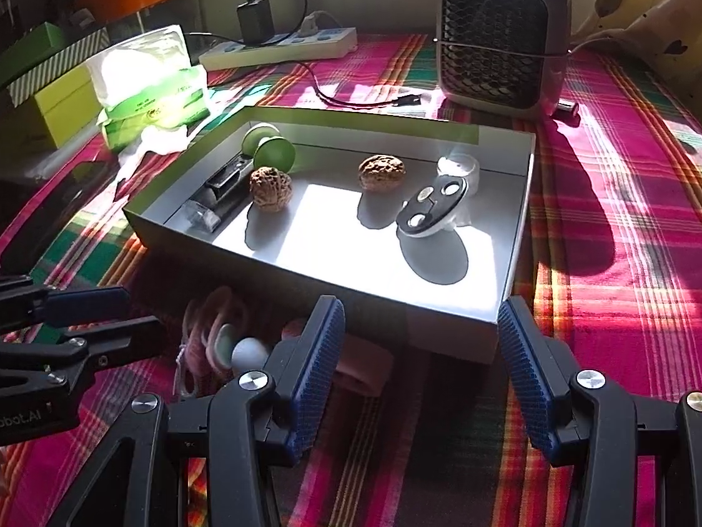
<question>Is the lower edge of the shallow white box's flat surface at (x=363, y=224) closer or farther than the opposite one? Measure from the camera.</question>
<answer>Closer.</answer>
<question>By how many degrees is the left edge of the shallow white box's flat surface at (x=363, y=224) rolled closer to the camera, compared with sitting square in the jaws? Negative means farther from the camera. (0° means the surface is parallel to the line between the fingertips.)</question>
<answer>-3</answer>
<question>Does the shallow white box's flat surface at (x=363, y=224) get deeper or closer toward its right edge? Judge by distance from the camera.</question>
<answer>Closer.</answer>
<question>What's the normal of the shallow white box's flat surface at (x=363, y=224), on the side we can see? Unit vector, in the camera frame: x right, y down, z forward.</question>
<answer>(-0.16, -0.65, -0.74)</answer>
